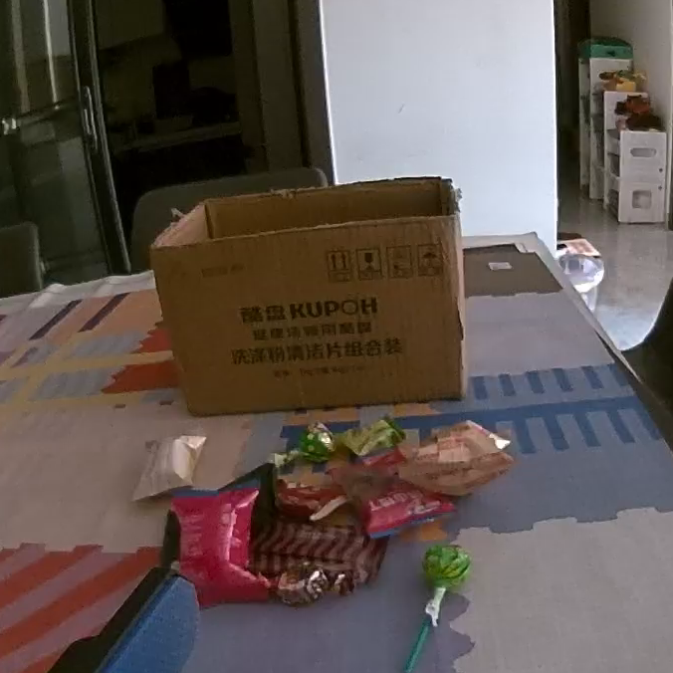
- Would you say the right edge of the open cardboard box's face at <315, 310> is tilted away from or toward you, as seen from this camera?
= Toward me
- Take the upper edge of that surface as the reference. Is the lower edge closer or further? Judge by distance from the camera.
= Further
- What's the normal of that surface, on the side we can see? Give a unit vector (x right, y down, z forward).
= (-0.12, 0.46, -0.88)
